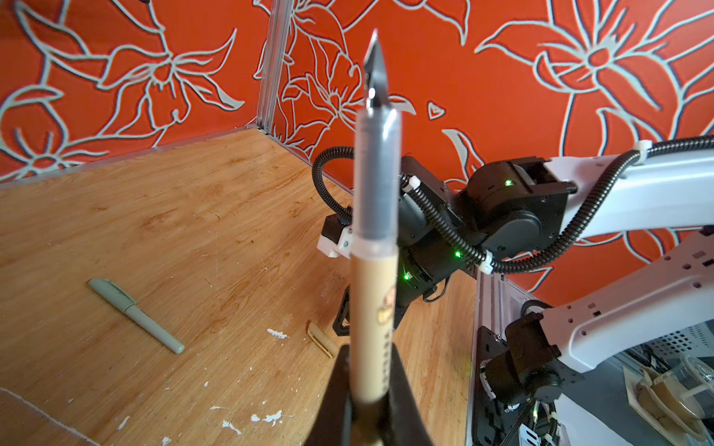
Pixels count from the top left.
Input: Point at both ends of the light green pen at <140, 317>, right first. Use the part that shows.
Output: <181, 352> and <93, 278>
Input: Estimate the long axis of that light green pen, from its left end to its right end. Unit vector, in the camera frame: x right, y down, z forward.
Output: (0.83, 0.55, -0.10)
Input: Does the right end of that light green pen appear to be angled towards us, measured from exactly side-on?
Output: Yes.
